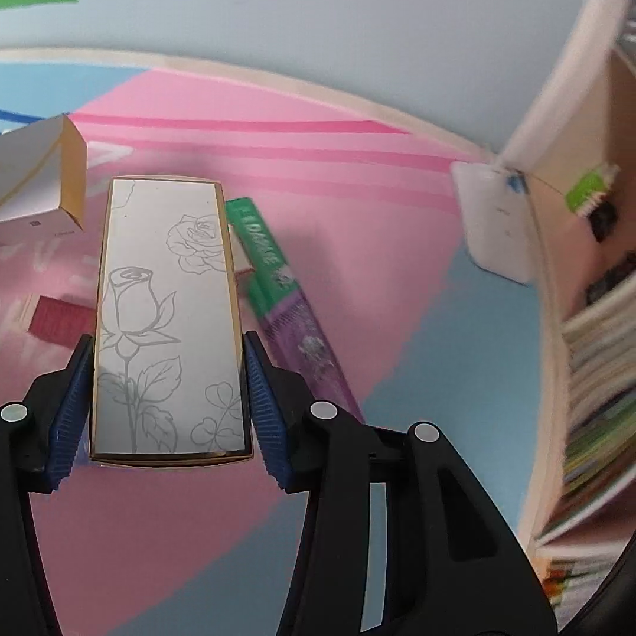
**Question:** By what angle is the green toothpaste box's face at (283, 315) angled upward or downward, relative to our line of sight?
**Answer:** 21 deg upward

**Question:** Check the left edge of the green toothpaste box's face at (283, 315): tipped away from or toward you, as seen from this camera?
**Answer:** toward me

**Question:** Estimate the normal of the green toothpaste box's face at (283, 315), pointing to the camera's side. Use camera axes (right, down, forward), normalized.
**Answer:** x=0.29, y=-0.35, z=-0.89

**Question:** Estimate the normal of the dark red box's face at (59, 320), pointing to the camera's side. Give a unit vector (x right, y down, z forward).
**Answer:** x=0.31, y=-0.26, z=-0.92

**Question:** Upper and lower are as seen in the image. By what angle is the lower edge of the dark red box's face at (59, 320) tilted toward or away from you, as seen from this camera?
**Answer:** 16 deg toward me

